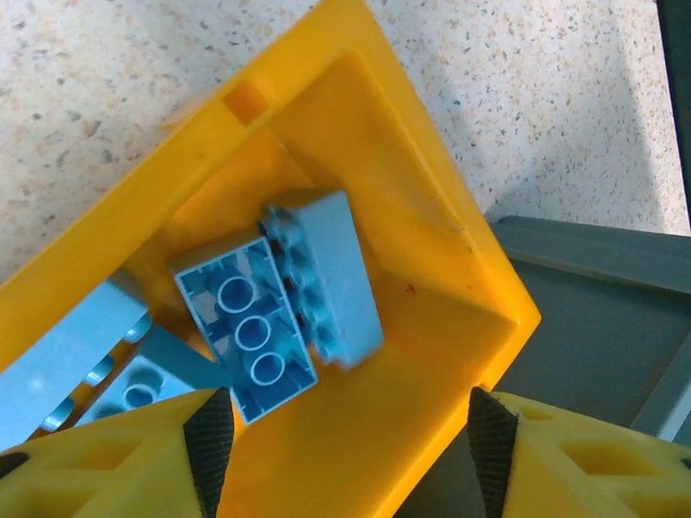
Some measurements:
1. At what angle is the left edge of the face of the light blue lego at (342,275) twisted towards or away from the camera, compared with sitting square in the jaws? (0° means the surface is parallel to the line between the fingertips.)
Towards by 31°
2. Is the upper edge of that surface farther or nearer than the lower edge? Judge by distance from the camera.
Nearer
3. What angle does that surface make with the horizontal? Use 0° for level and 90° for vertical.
2°
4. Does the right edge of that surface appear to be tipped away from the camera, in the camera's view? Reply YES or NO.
YES
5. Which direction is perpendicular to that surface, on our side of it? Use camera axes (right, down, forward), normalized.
[0.49, 0.17, -0.85]
